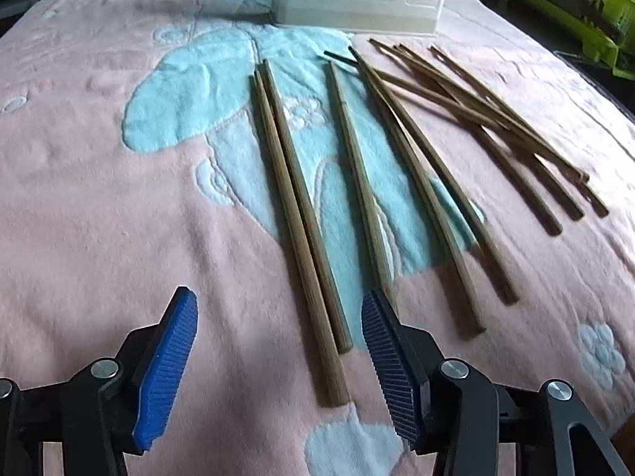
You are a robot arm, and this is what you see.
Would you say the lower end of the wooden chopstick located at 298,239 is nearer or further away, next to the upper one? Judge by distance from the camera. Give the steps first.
Ends: lower 341,405; upper 254,71
Axis, upper to lower (right, down, forward): (0.24, 0.79, -0.56)
Result: Nearer.
